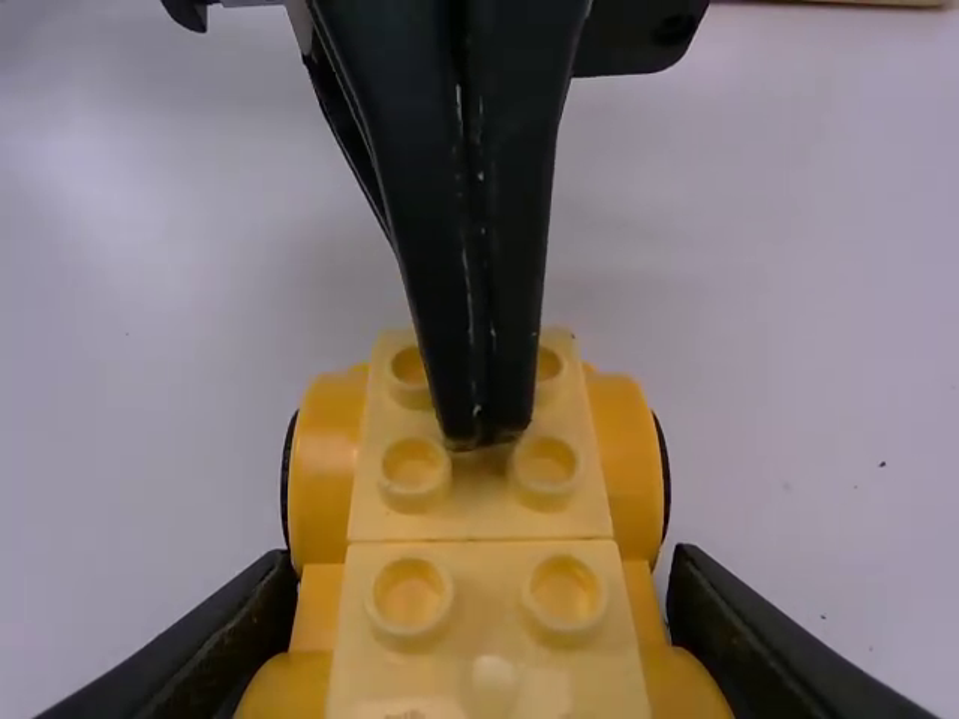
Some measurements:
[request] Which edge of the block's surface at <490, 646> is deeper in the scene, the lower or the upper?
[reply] Upper.
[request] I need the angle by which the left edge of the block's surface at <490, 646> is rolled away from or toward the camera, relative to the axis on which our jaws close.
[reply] 1° toward.
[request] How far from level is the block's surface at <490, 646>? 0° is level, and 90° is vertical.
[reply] 1°.
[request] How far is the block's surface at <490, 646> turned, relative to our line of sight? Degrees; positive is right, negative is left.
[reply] 1
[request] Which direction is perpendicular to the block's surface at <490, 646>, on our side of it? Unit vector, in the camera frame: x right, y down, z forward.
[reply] [0.00, -0.68, -0.73]
